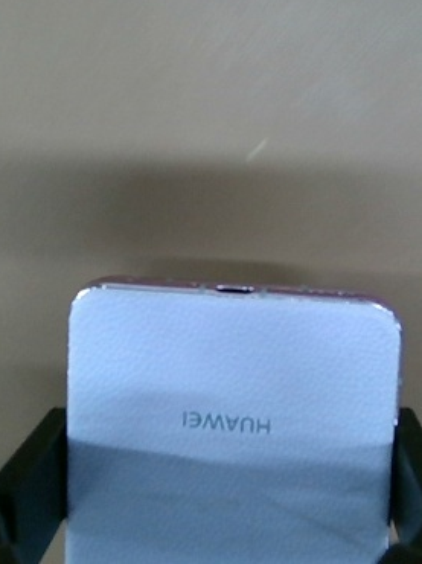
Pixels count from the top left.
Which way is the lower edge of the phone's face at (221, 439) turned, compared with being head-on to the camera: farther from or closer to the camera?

Farther

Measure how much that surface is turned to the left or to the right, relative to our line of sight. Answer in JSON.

{"direction": "left", "degrees": 8}

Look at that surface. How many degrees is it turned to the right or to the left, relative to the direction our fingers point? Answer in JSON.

{"direction": "left", "degrees": 3}

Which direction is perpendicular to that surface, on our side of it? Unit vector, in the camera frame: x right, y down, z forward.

[-0.15, 0.16, -0.98]

